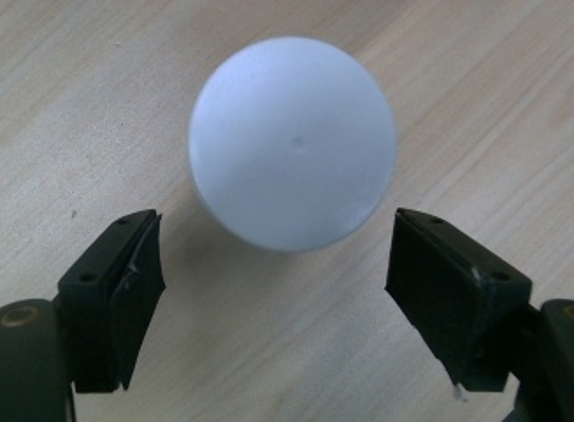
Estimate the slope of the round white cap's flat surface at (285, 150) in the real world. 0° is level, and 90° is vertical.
1 deg
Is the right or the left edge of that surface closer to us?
left
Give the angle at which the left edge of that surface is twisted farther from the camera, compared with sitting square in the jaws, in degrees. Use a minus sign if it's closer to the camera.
-8
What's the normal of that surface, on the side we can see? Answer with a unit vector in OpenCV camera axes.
(0.26, 0.07, -0.96)
